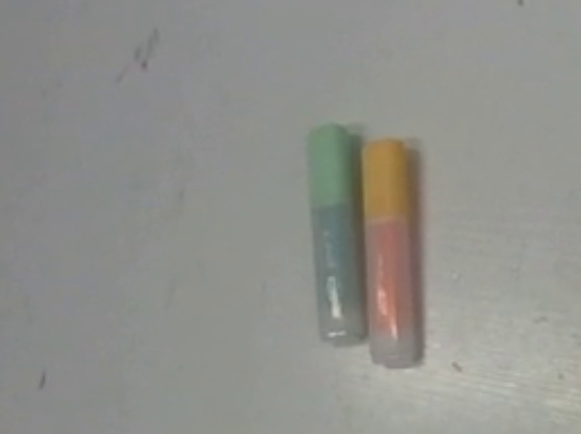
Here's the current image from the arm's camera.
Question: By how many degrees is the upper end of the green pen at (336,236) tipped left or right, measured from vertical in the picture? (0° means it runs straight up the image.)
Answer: Left by 4 deg

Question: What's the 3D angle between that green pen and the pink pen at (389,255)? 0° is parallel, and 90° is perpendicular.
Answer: 2 deg

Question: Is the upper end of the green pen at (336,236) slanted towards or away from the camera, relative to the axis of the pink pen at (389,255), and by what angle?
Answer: Away by 1 deg

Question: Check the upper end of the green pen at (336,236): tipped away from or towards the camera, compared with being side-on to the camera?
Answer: Away

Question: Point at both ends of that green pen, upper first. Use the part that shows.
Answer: (328,124) and (344,343)

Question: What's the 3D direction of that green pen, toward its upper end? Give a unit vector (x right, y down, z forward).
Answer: x=-0.05, y=-0.96, z=0.28

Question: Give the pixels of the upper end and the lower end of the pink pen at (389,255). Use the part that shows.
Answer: (384,140) and (395,367)

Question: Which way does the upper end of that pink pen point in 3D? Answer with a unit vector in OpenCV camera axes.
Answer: x=-0.02, y=-0.97, z=0.26

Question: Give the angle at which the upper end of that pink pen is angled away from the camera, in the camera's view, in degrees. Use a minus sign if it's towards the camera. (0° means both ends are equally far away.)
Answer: 13

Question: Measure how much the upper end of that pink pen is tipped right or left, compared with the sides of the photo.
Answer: Left by 3 deg

